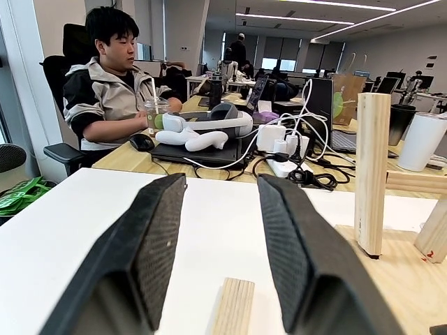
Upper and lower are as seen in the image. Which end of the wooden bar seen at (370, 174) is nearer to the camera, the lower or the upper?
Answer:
upper
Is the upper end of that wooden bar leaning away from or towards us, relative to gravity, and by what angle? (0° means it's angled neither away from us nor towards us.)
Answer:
3 degrees away
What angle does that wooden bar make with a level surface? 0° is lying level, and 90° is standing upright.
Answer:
73 degrees
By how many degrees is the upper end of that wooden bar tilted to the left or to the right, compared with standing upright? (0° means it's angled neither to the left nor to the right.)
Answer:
17 degrees left
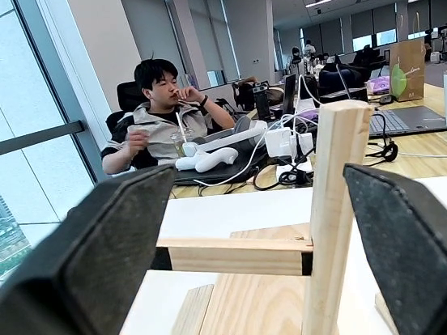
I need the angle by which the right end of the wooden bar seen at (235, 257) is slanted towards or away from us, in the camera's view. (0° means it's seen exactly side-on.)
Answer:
9 degrees towards
